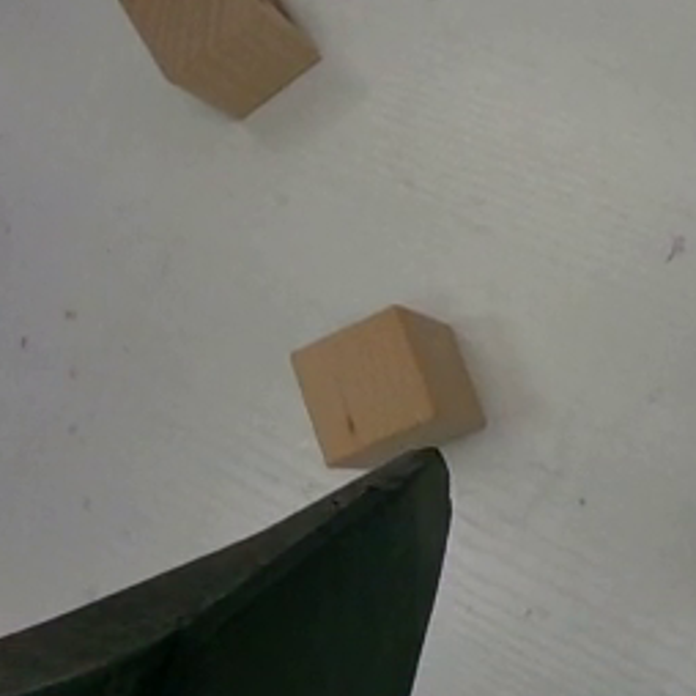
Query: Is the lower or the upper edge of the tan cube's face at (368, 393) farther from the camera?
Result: the upper edge
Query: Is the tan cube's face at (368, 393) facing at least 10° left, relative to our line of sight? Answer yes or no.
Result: yes
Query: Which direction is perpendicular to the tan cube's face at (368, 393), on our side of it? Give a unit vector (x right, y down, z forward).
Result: x=-0.51, y=-0.16, z=-0.84
